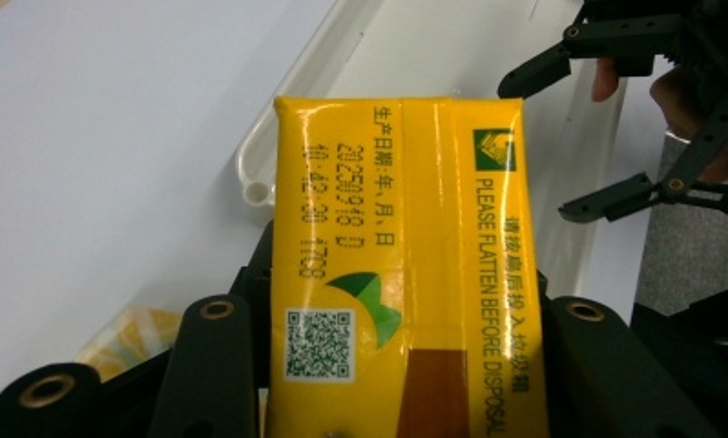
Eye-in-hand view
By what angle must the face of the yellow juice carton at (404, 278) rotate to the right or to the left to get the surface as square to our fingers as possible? 0 deg.
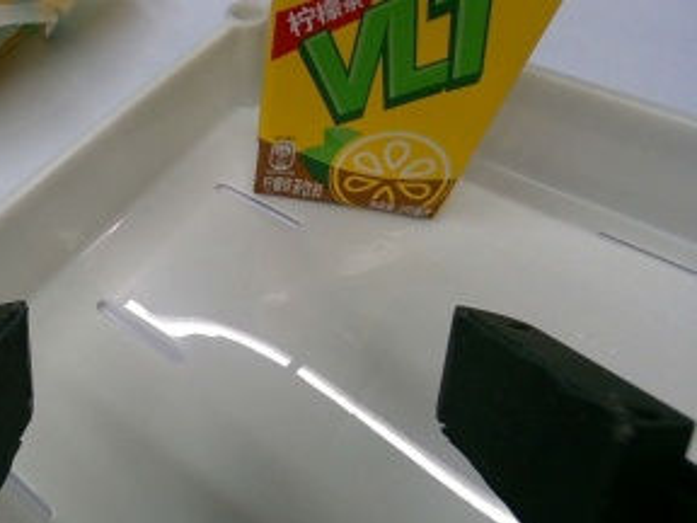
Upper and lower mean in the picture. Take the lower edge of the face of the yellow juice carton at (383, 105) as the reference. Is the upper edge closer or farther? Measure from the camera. Closer.
